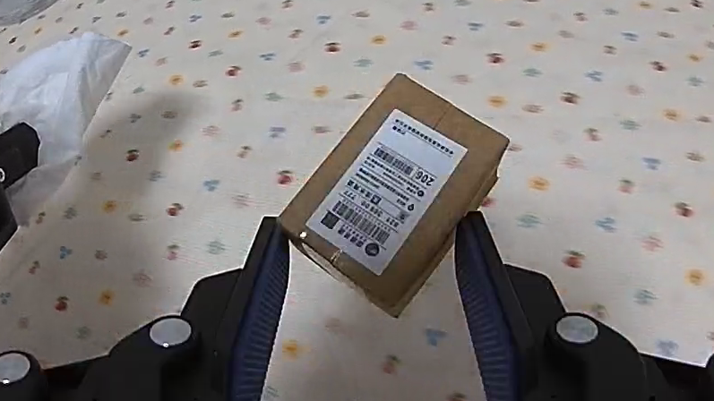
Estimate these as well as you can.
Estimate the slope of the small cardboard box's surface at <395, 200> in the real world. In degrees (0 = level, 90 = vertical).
18 deg
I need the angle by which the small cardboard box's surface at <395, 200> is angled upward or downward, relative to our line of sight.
15 deg upward
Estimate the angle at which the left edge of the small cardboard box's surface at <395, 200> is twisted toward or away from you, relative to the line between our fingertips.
6 deg away from me
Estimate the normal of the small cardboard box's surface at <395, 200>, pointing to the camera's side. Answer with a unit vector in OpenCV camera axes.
(-0.12, -0.26, -0.96)
